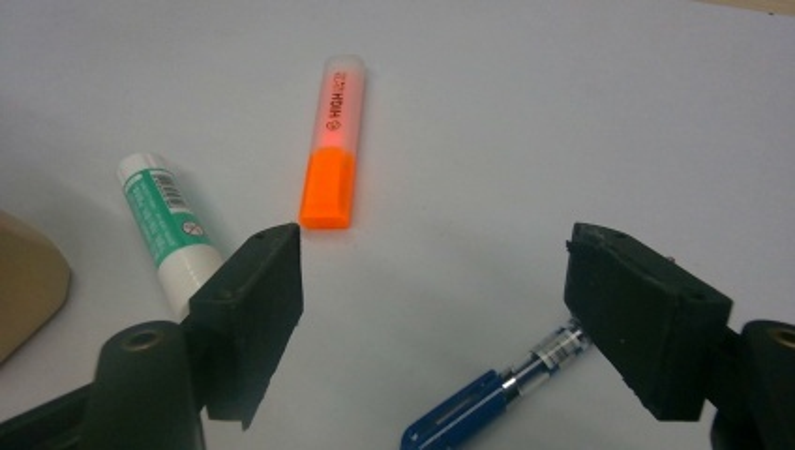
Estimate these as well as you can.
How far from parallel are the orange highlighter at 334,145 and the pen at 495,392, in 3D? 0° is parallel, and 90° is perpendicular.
60 deg.
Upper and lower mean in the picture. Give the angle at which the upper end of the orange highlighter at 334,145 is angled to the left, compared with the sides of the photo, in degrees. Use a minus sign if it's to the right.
-8
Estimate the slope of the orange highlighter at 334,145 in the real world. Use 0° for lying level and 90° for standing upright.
0 deg.
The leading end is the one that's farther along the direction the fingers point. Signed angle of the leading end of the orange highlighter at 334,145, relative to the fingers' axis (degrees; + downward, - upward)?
-41
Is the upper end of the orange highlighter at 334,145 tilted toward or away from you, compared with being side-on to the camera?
Away from me.
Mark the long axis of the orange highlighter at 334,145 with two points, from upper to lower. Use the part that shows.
347,54 and 322,229
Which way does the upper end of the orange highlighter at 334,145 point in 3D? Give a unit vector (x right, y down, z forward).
(0.03, -0.85, 0.52)
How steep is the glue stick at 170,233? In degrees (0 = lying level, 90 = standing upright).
0 deg.
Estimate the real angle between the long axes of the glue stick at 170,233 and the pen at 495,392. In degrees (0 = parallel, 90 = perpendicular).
82 deg.
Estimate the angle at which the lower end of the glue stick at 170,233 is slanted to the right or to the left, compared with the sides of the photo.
26 deg to the right.
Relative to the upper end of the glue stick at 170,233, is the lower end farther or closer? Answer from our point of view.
Closer.
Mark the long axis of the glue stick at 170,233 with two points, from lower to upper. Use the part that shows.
205,307 and 132,155
